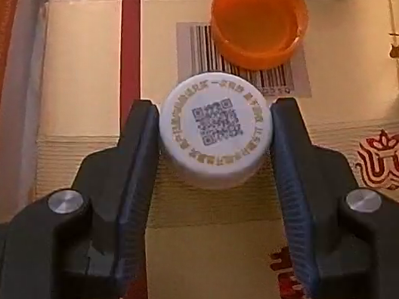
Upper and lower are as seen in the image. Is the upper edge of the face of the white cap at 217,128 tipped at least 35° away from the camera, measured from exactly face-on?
No.

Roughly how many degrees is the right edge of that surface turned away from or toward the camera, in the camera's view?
5° away.

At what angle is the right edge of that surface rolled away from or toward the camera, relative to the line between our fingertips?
3° away.

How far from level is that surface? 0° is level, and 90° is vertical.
5°.

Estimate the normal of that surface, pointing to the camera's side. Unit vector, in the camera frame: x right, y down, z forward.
[0.04, -0.24, -0.97]

